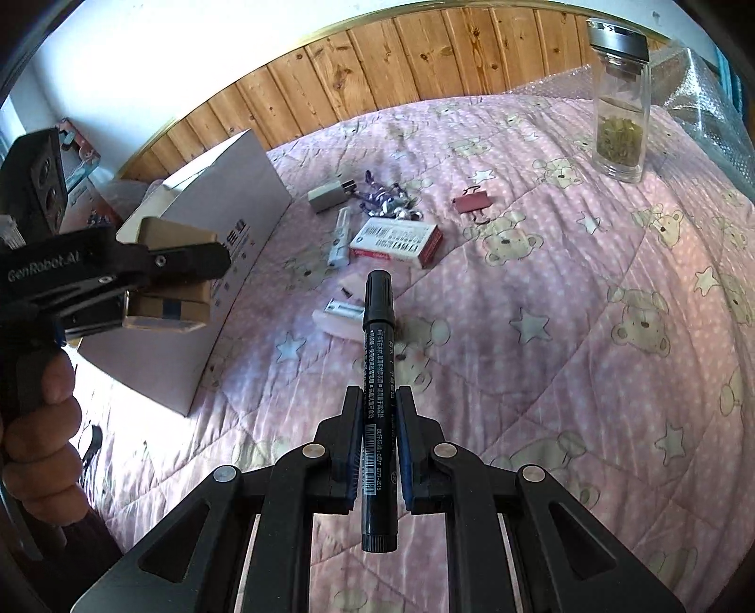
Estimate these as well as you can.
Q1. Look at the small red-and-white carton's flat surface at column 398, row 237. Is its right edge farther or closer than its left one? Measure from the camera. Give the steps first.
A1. Normal (right, down, forward): [-0.37, -0.52, -0.77]
Result: closer

